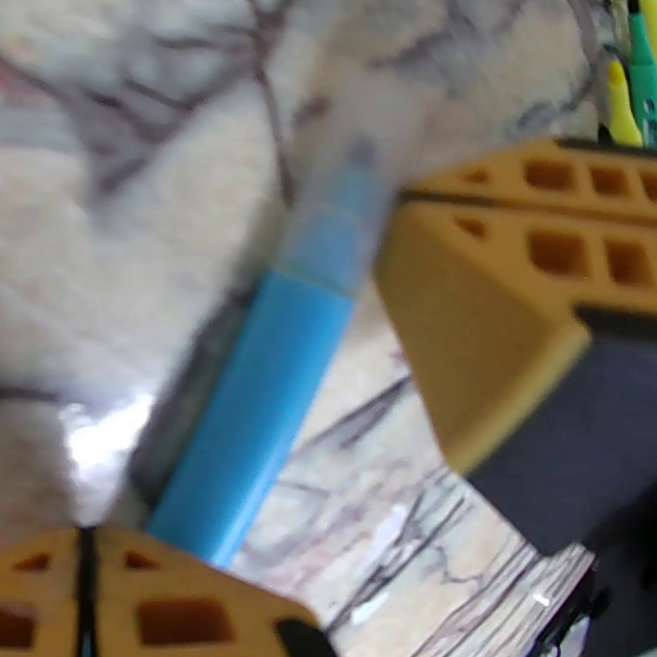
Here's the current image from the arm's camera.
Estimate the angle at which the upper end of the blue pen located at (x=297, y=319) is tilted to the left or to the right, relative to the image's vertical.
right by 23 deg

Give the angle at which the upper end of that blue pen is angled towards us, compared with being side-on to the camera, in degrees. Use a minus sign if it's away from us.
-11

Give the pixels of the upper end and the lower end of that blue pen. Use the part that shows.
(x=387, y=79) and (x=183, y=549)

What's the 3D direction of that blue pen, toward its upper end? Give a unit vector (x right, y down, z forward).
[0.38, -0.91, 0.17]

